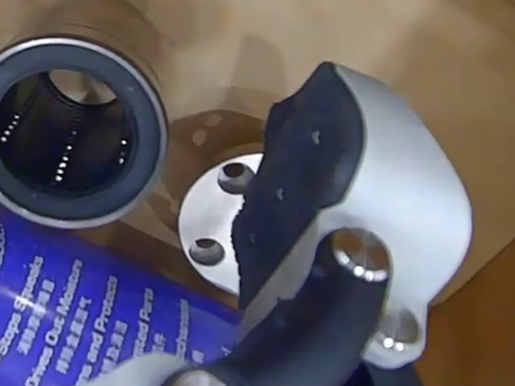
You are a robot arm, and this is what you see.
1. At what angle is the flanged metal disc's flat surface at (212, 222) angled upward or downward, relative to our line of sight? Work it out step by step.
Normal (right, down, forward): [0.06, 0.45, -0.89]
Result: 30° downward
